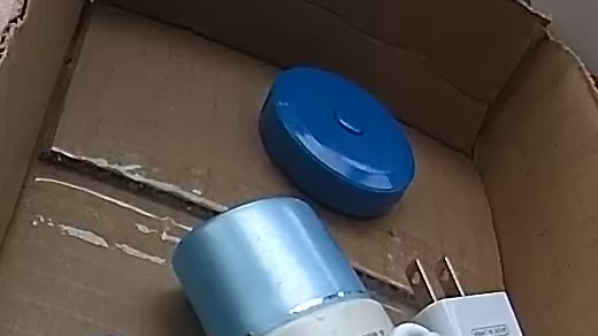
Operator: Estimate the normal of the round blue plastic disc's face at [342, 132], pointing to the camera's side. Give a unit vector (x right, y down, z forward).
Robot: (0.42, -0.66, -0.62)
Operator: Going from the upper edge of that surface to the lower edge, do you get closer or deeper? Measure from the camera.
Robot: Closer
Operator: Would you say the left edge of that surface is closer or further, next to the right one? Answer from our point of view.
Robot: Closer
